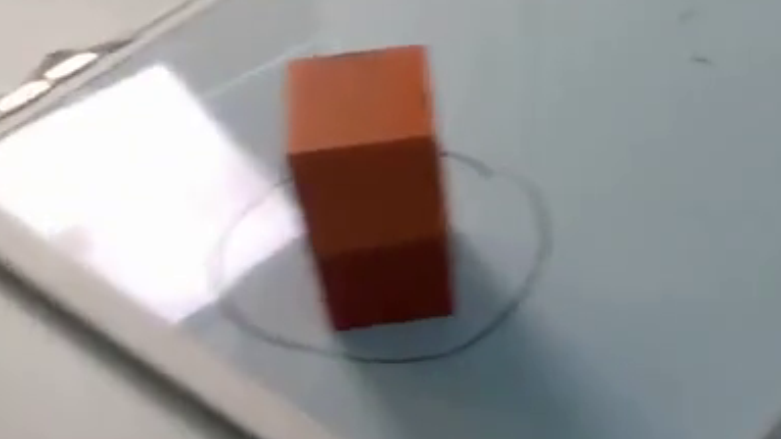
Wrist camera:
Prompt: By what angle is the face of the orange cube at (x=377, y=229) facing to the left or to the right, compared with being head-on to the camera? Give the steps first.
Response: Normal (right, down, forward): (0.09, 0.73, -0.68)
Result: To the right by 7°.

